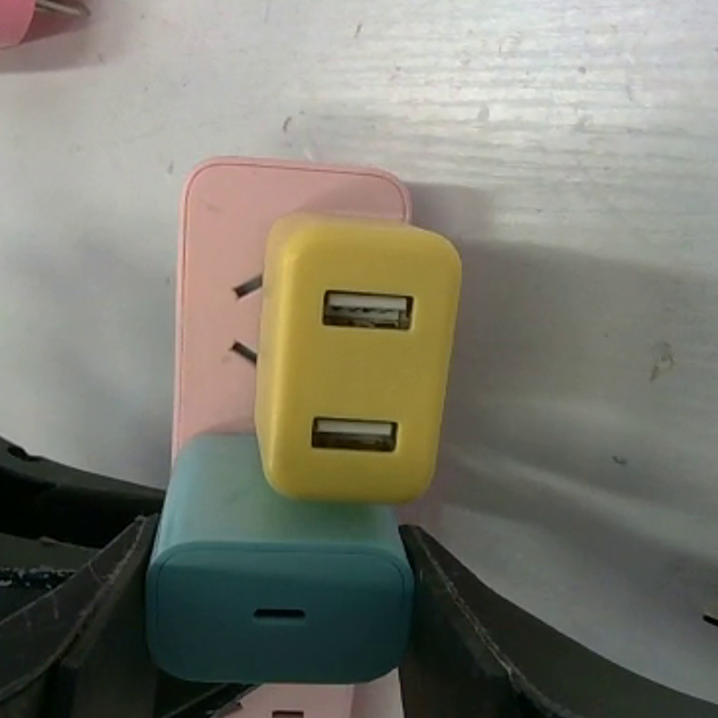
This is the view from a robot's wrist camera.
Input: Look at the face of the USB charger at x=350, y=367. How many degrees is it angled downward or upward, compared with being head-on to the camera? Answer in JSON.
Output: {"direction": "down", "degrees": 13}
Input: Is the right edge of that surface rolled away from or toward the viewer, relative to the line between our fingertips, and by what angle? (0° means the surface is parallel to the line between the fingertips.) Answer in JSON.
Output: {"direction": "none", "degrees": 0}
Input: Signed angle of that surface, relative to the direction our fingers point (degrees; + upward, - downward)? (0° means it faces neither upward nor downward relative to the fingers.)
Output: 31
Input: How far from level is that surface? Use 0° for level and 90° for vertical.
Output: 42 degrees
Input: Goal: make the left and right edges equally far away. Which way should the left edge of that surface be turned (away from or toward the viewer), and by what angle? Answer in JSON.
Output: {"turn": "away", "degrees": 4}
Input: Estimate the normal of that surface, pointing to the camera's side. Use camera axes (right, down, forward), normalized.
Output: x=0.08, y=0.22, z=-0.97
